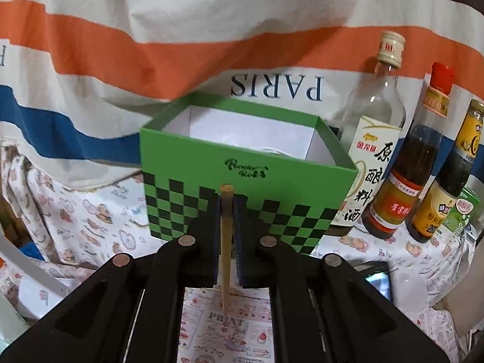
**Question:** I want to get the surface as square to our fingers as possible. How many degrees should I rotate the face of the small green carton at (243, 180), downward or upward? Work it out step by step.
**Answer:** Normal (right, down, forward): (-0.10, 0.58, -0.81)
Fingers: (-0.09, -0.42, 0.90)
Result: turn it 11° up

